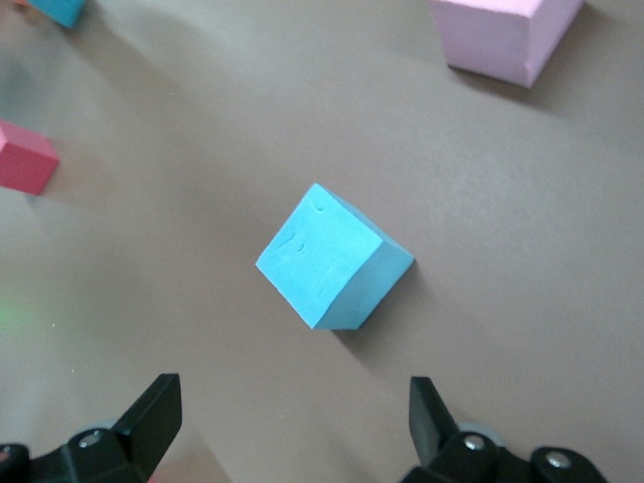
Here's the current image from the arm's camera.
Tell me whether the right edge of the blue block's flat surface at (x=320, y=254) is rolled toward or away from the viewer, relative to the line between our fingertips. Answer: Toward.
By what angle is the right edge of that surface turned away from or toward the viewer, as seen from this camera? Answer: 29° toward.
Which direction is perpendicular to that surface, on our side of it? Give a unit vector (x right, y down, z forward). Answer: [-0.48, -0.18, -0.86]
